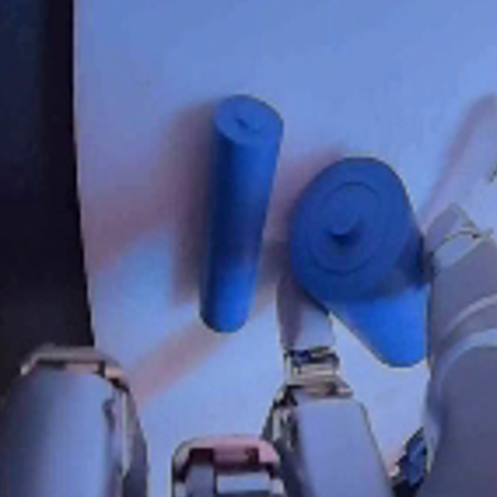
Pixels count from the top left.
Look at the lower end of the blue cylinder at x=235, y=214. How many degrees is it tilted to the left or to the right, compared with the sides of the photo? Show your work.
Ends: lower x=221, y=331; upper x=253, y=97
Result: left by 8 deg
